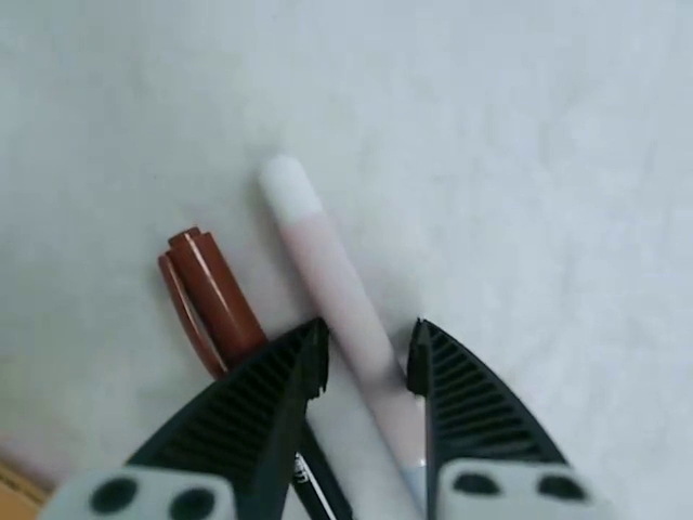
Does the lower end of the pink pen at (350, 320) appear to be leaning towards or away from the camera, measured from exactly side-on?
Away from the camera
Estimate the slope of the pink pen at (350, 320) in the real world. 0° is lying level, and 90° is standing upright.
2 degrees
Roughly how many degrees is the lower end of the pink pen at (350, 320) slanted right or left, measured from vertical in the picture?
Right by 25 degrees
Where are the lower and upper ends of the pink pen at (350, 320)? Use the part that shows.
(435, 498) and (273, 157)
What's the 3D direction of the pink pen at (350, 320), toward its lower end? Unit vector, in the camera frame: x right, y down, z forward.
(0.42, 0.90, 0.15)
